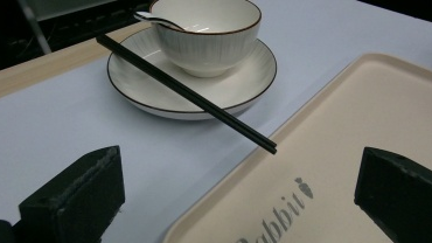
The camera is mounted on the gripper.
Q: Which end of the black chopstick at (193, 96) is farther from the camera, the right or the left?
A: Left
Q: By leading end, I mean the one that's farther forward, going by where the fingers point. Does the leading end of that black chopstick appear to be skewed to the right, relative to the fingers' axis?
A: No
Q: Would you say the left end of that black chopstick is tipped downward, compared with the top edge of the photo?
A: No
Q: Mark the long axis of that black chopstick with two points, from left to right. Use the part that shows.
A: (97, 36) and (276, 150)
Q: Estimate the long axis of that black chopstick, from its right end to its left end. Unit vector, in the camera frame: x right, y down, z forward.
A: x=-0.77, y=-0.51, z=0.39
